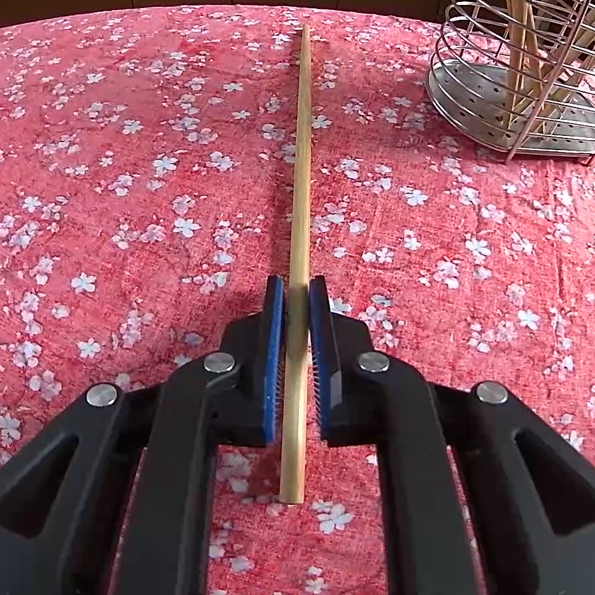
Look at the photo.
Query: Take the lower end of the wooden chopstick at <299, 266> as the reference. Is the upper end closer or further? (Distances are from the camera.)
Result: Further
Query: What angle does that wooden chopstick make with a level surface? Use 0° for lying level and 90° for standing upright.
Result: 0 degrees
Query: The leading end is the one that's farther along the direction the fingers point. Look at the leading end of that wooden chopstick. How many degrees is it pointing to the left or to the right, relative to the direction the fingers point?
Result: Right by 3 degrees
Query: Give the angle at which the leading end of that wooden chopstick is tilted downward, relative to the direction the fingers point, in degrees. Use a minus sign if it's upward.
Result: -35
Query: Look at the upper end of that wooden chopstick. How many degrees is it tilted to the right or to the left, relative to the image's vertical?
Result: Right by 2 degrees
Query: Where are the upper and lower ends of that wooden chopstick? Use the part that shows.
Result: <306, 25> and <291, 503>
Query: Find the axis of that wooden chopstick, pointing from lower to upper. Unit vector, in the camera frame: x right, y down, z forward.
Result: [0.03, -0.91, 0.41]
